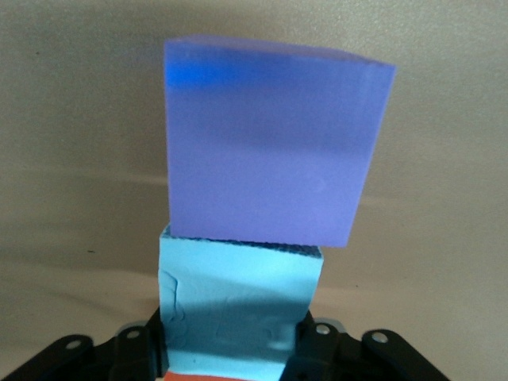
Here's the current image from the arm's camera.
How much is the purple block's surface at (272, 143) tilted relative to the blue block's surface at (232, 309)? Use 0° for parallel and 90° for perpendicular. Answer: 2 deg.
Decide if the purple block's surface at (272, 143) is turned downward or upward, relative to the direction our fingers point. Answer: Down.
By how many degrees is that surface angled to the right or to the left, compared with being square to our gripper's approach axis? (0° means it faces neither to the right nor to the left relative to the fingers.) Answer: Right by 1 deg.
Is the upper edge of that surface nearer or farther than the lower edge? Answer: Nearer.
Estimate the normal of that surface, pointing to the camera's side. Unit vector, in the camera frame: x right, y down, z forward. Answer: x=0.03, y=0.41, z=-0.91
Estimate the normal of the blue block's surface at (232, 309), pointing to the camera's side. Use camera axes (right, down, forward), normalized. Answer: x=0.01, y=0.43, z=-0.90
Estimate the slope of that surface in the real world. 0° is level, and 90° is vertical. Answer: 3 deg.
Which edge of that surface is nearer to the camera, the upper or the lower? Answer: Upper.
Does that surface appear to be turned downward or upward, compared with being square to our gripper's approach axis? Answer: Down.
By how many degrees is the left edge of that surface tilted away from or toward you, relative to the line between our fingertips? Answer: 0 deg.
